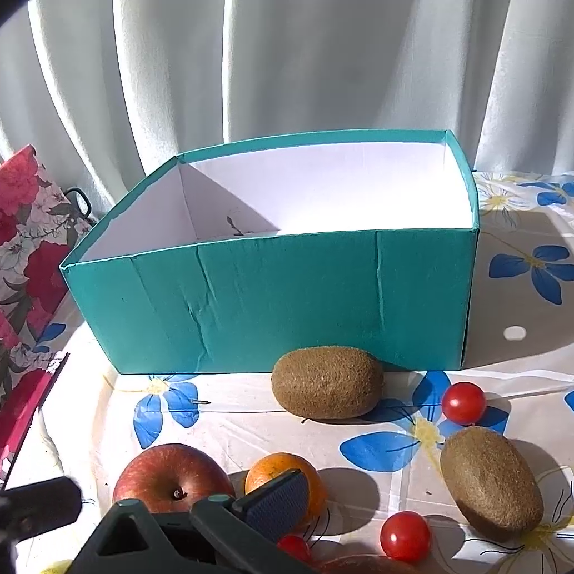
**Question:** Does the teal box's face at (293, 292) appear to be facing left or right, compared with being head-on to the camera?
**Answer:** Left.

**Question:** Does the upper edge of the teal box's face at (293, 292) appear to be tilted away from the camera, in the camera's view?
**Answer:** No.

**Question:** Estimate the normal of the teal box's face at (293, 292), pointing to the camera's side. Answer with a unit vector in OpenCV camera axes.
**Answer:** [-0.19, 0.61, -0.77]

